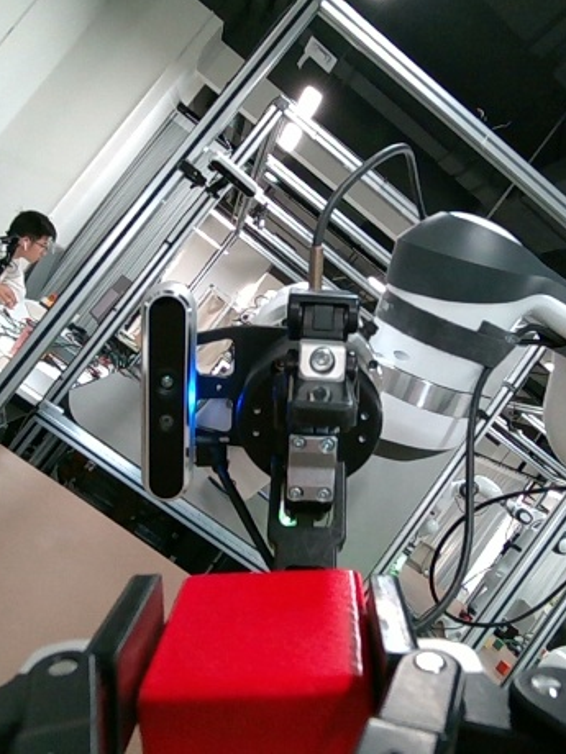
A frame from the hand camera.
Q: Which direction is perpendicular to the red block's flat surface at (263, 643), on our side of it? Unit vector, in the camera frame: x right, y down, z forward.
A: (-0.06, -0.97, -0.25)
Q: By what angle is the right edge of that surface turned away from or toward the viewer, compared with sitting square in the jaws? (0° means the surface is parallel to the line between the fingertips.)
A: 2° toward
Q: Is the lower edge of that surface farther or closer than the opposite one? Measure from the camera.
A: closer
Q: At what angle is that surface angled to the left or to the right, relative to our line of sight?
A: 7° left
